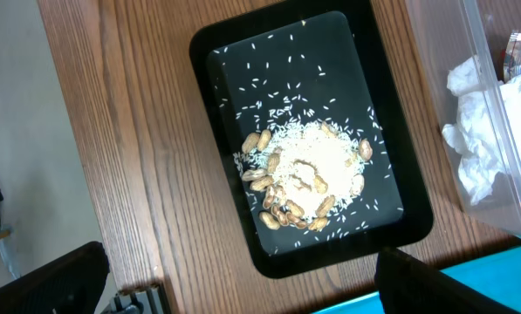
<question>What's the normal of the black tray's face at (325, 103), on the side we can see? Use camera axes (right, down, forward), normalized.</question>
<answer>(0.00, 0.03, -1.00)</answer>
